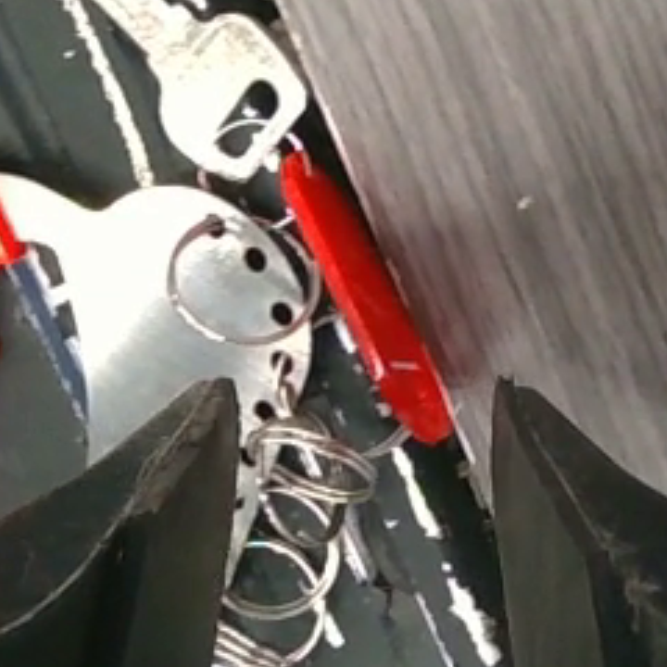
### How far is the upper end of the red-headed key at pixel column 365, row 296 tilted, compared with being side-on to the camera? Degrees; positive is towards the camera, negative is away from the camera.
4

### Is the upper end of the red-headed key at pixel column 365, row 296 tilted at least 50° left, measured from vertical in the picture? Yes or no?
no

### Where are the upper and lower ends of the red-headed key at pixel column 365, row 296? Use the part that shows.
column 293, row 151 and column 438, row 442

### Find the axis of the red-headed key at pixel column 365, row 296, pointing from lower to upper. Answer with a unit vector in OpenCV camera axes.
x=-0.45, y=-0.89, z=-0.09

